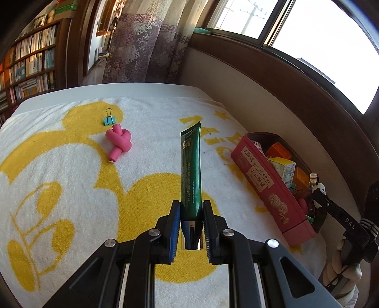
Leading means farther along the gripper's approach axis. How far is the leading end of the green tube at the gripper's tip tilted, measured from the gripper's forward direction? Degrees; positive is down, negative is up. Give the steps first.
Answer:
Ends: upper 189,122; lower 192,250
Axis, lower to upper (right, down, forward): [-0.02, -0.85, 0.53]
Fingers: [0.00, -0.18, 0.98]
Result: -48
